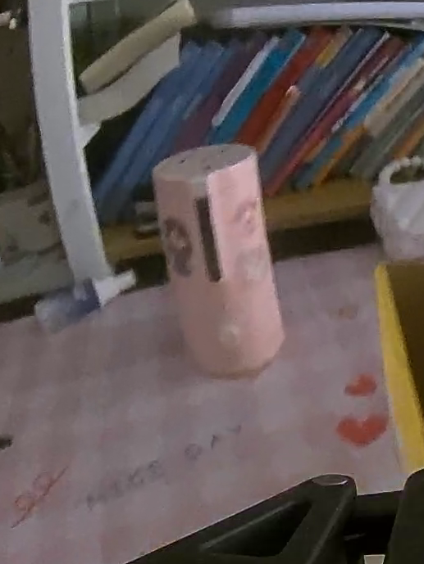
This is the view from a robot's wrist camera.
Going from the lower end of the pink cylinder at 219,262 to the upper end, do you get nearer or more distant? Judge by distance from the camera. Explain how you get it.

Ends: upper 204,147; lower 244,375
Axis, lower to upper (right, down, forward): [-0.19, -0.89, -0.42]
Result: Nearer

